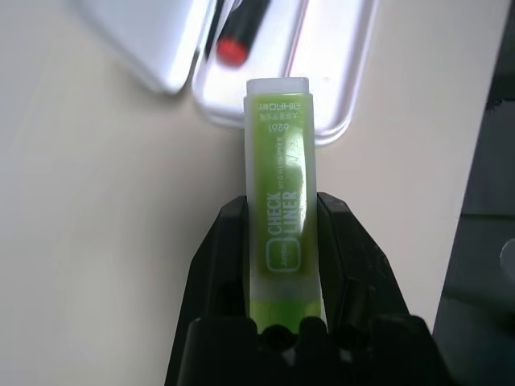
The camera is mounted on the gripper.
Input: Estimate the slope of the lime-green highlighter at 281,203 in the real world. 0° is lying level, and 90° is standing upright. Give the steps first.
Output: Ends: upper 275,78; lower 286,332
Axis, lower to upper (right, down, forward): [-0.04, -1.00, 0.04]
Up: [-0.05, -0.12, -0.99]
Result: 5 deg
